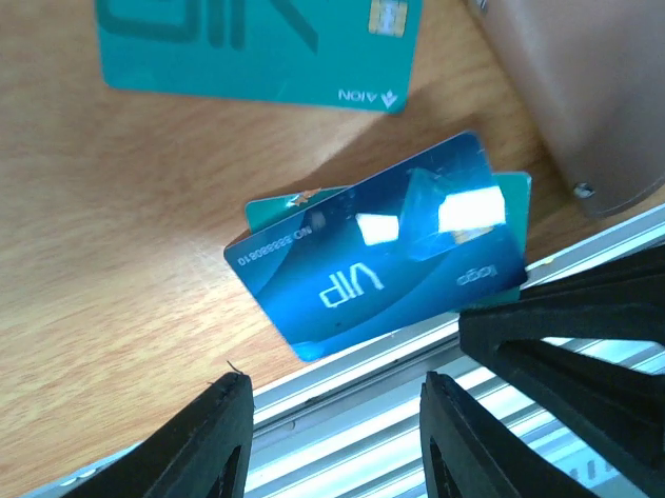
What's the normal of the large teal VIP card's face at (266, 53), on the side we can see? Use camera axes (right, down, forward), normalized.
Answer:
(0.22, 0.42, -0.88)
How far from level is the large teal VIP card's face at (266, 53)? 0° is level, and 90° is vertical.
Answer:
0°
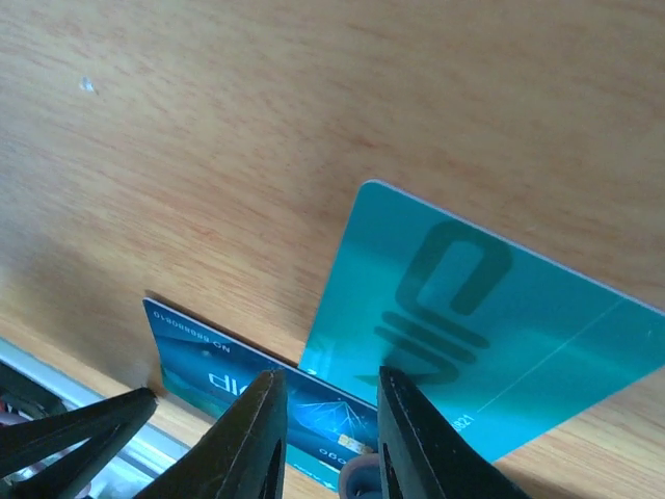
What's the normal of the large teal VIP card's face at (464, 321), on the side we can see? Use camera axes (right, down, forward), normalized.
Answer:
(-0.41, 0.61, -0.68)
